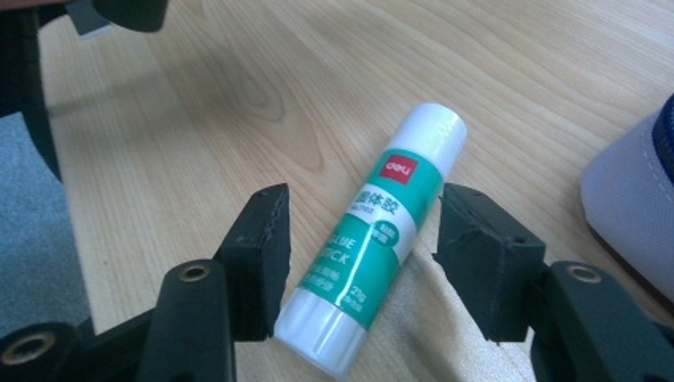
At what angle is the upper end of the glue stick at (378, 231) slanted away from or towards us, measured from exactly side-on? 23 degrees away
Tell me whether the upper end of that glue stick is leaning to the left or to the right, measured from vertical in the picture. Right
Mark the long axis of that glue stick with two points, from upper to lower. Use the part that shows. (446, 107) and (307, 359)
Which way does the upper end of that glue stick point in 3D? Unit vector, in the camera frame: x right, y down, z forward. x=0.50, y=-0.78, z=0.37
